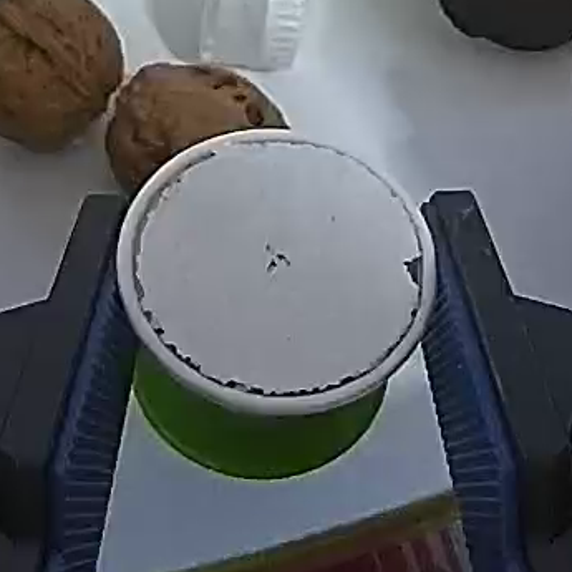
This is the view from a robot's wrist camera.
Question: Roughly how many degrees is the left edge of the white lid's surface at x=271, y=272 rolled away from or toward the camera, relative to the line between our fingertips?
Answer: Toward by 2°.

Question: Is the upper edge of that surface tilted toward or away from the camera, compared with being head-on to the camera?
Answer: Away.

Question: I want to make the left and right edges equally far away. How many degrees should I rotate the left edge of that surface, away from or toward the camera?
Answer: Turn it away from the camera by 3°.

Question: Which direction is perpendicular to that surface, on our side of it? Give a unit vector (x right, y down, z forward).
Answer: x=0.06, y=-0.44, z=-0.89

